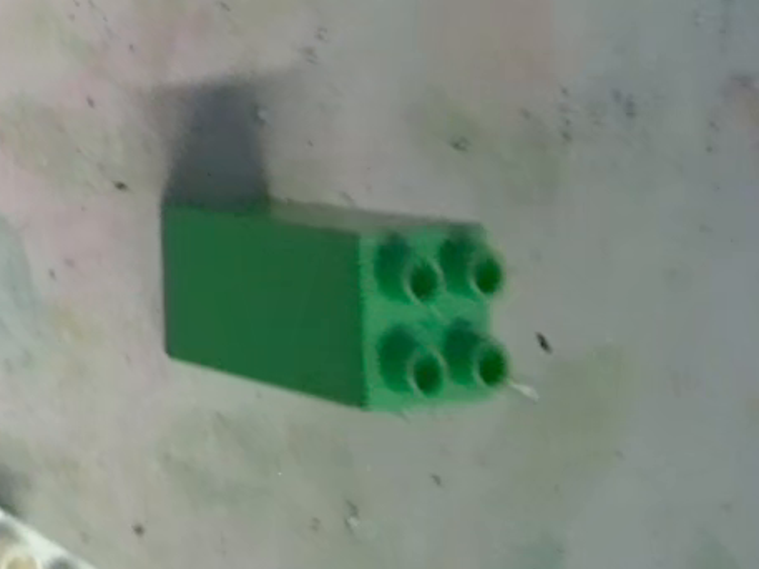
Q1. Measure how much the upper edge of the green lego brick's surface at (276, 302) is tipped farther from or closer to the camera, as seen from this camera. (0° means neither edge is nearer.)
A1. Closer by 4°

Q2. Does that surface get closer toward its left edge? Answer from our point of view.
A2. No

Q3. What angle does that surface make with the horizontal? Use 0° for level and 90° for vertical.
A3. 86°

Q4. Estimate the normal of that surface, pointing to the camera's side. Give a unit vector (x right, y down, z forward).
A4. [-0.49, 0.05, -0.87]

